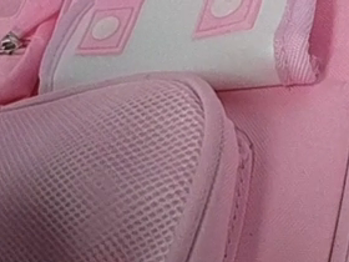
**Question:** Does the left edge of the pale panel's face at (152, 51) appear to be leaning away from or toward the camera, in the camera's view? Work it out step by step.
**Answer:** Normal (right, down, forward): [-0.48, -0.41, -0.77]
Result: Away from the camera.

